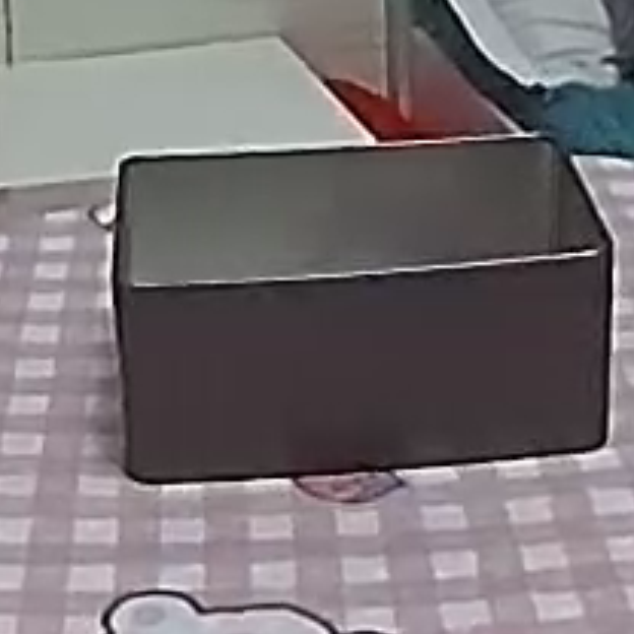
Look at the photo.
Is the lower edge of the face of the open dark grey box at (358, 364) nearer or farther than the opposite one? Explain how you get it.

Normal (right, down, forward): [0.07, 0.45, -0.89]
Result: farther

